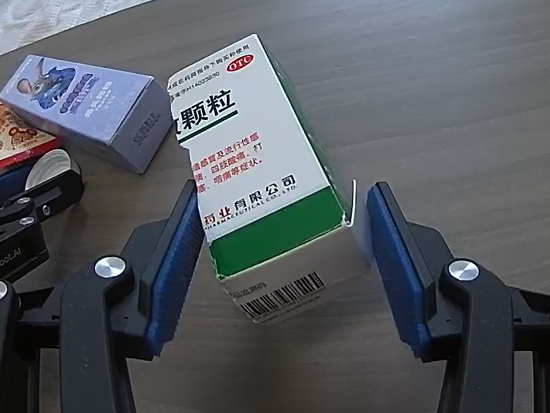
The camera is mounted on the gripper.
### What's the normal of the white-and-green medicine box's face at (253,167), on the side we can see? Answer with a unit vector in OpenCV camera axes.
(-0.33, -0.36, -0.87)

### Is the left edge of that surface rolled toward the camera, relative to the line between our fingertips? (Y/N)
N

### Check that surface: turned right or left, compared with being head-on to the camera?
Left.

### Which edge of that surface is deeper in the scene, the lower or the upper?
Upper.

